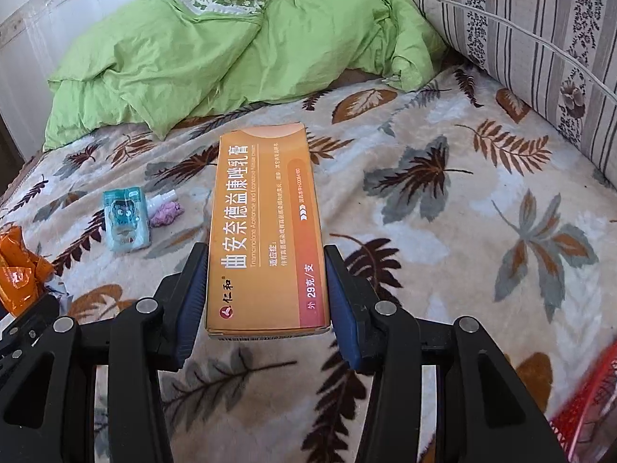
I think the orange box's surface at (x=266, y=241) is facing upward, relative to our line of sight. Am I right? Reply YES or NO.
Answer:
YES
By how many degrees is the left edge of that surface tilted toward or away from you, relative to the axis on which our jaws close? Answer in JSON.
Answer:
{"direction": "away", "degrees": 4}
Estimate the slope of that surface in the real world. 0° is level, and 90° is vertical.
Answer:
17°
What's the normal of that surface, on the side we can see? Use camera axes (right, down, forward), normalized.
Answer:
(0.07, -0.48, -0.87)
